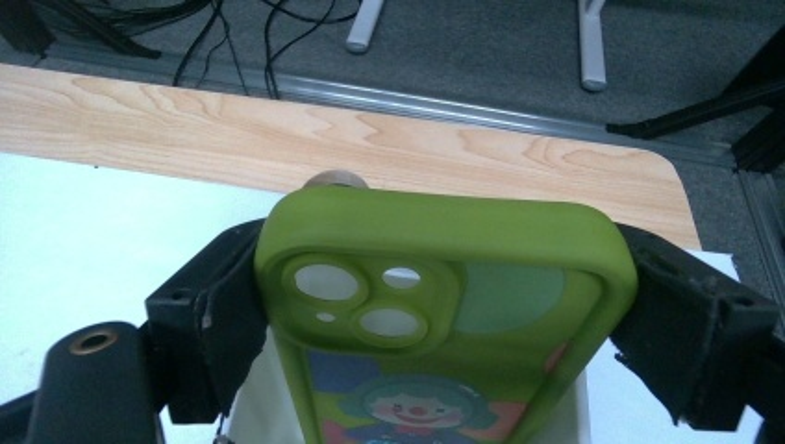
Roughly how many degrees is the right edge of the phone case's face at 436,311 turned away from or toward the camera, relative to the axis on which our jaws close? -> 3° toward
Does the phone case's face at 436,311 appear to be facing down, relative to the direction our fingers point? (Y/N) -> Y
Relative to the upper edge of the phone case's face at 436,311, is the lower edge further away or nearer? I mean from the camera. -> Further away
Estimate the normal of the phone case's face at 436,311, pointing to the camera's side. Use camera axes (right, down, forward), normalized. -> x=-0.05, y=0.62, z=-0.78
